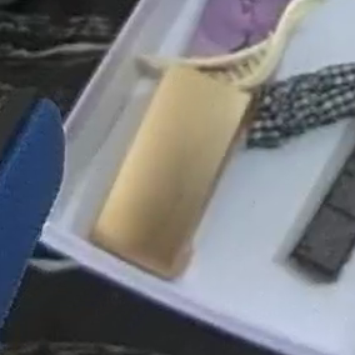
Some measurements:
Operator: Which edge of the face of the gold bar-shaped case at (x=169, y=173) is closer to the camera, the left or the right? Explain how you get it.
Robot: Normal (right, down, forward): (-0.24, -0.04, -0.97)
Result: right
